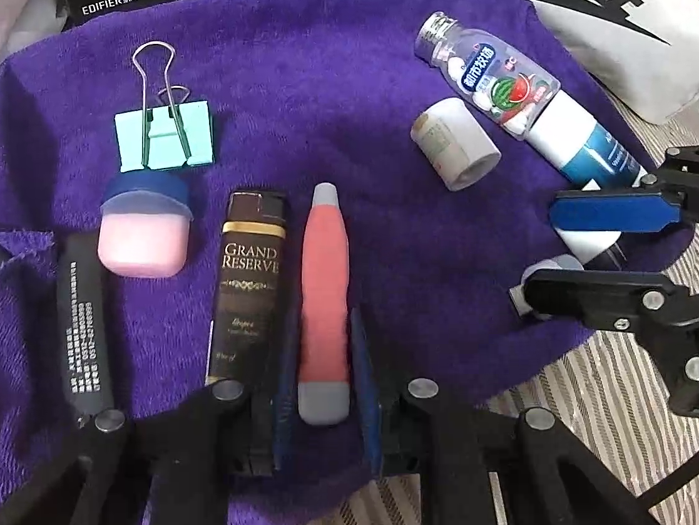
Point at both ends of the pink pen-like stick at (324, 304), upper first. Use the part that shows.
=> (326, 183) and (323, 425)
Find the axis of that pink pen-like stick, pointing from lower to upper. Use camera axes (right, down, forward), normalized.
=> [-0.02, -0.90, 0.44]
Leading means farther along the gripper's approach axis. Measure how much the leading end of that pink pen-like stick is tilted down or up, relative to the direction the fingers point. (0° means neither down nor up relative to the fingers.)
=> Up by 42 degrees.
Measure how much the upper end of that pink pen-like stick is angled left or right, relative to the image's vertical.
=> Right by 1 degree.
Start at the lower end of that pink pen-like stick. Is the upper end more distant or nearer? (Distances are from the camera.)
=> More distant.
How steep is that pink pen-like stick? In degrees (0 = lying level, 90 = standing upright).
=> 6 degrees.
